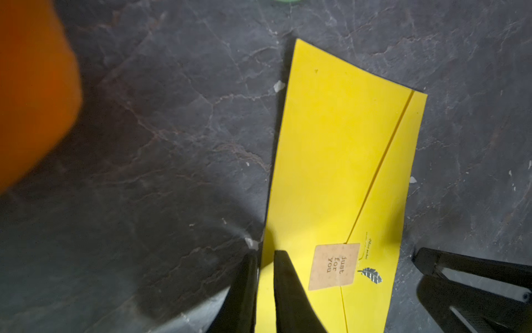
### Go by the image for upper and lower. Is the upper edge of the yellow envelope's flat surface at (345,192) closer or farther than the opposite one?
closer

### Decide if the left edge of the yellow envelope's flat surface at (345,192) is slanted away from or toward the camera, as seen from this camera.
toward

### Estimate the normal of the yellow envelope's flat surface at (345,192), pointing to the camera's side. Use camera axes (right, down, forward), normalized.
(0.36, 0.14, -0.92)

